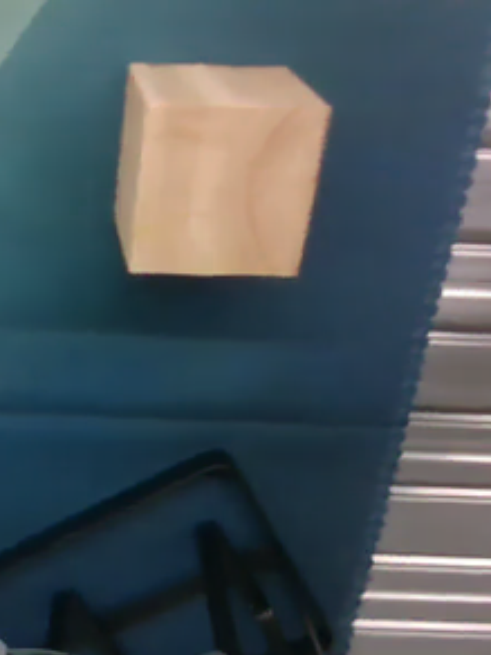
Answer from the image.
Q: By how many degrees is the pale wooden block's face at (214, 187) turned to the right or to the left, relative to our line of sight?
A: 10° right
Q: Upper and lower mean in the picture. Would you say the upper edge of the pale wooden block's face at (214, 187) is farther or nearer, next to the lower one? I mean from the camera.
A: Nearer
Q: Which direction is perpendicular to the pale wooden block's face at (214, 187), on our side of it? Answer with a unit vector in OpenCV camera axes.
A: [0.19, 0.41, -0.89]
